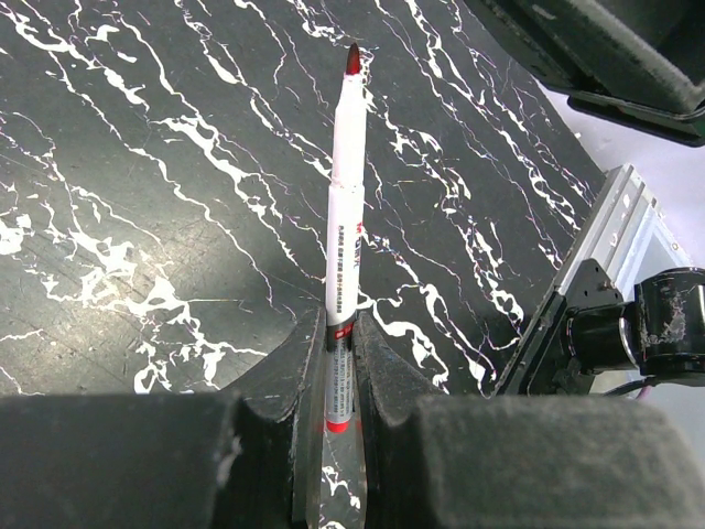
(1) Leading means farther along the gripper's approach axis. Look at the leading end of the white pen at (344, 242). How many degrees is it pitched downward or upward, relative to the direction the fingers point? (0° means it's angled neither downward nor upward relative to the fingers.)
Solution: up by 66 deg
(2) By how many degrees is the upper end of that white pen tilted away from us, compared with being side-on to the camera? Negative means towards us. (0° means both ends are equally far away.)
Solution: -28
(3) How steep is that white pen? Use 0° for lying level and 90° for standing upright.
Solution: 38 deg
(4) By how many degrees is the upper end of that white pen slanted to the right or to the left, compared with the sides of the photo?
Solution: right by 3 deg
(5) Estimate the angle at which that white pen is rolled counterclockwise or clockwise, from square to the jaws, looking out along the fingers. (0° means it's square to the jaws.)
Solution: CW by 3 deg
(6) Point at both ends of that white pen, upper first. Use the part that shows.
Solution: (353, 44) and (336, 432)
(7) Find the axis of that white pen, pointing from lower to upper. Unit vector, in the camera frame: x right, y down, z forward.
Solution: [0.05, -0.90, -0.44]
